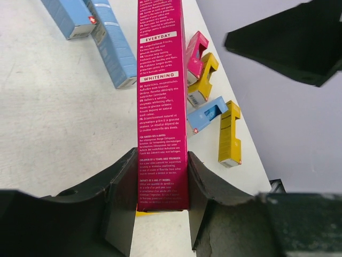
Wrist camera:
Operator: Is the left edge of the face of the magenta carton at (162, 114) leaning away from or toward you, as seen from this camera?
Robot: Away.
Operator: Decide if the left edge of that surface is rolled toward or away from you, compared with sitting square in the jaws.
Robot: Away.
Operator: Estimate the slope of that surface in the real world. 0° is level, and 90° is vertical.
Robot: 56°.
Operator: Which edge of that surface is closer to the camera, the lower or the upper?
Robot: Lower.
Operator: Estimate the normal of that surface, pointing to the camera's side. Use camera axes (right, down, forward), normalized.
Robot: x=-0.21, y=-0.22, z=-0.95
